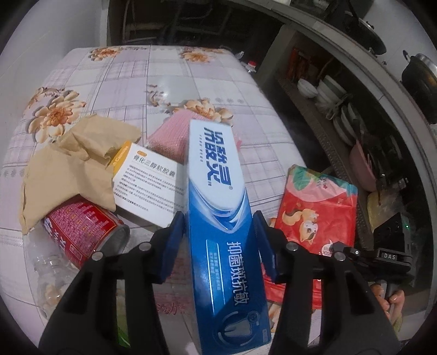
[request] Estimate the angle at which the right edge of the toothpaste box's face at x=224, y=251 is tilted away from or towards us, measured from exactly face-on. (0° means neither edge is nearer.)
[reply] 15° away from us
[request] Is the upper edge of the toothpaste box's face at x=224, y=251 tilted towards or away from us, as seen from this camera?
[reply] away from us
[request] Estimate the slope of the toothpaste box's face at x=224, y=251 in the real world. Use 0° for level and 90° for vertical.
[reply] 11°
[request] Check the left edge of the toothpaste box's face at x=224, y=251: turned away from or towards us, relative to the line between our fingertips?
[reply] towards us
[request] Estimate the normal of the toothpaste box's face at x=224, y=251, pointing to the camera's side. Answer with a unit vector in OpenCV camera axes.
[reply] [0.21, -0.62, -0.76]
